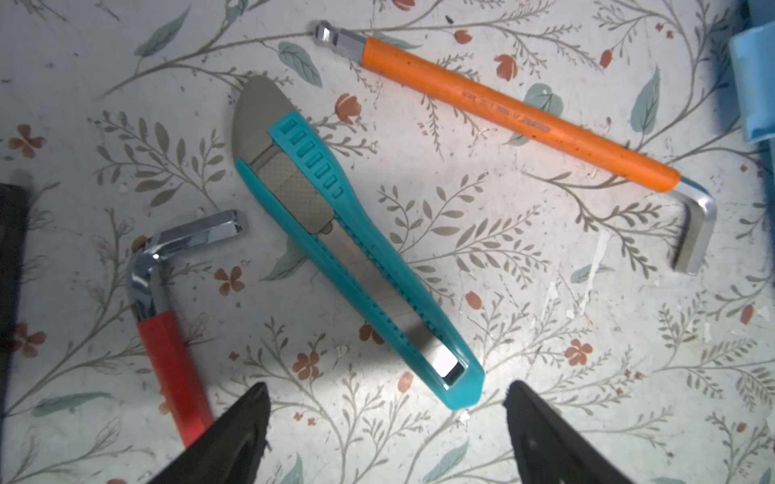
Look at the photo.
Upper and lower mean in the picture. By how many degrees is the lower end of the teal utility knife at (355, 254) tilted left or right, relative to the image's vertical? Right by 39°.
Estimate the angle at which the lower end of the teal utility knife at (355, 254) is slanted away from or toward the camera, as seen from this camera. Away by 10°.
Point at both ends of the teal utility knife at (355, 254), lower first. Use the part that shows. (475, 403) and (227, 97)
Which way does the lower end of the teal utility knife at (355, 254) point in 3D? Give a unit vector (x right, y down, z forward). [0.63, 0.76, 0.16]
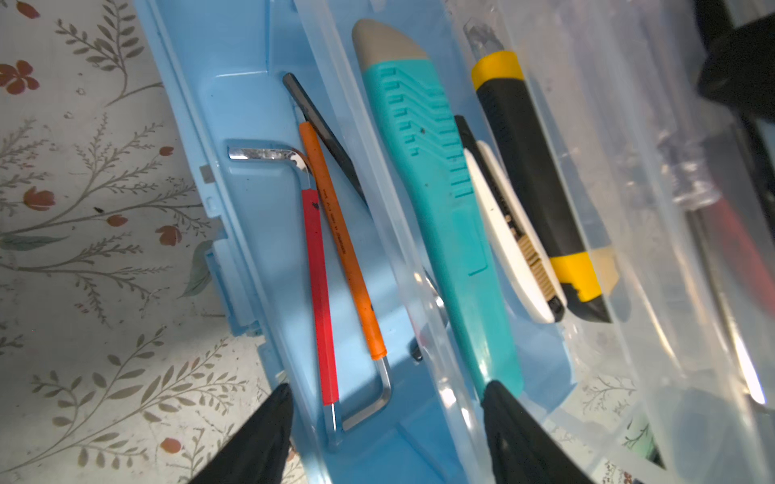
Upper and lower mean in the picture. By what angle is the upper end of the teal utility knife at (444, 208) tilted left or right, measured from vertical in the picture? Left by 18°.
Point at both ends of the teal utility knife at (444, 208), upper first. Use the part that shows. (380, 8) and (505, 398)
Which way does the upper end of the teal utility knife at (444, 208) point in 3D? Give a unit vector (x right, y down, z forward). [-0.33, -0.94, -0.01]
